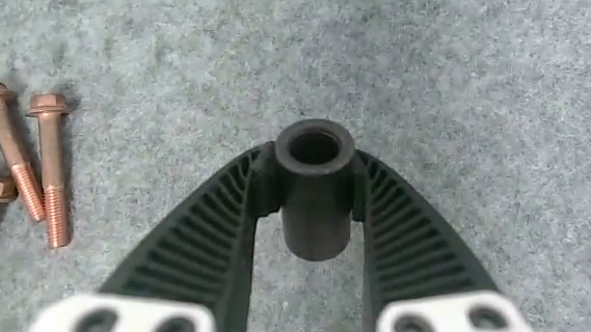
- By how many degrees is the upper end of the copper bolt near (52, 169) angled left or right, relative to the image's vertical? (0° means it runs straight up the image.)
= 5° left
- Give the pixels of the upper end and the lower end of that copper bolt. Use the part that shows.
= (46, 94) and (59, 247)
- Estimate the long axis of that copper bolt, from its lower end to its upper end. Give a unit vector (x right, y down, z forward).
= x=-0.16, y=-0.99, z=-0.03
